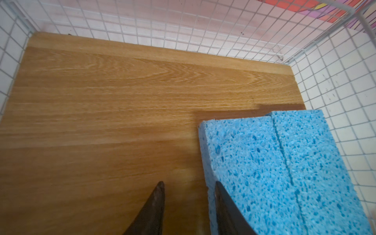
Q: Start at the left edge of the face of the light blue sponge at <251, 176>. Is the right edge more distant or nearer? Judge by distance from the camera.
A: More distant
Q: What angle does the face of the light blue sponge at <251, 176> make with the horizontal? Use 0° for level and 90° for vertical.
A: 1 deg
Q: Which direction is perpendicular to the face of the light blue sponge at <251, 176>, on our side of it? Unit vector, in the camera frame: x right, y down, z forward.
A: x=0.25, y=-0.31, z=-0.92
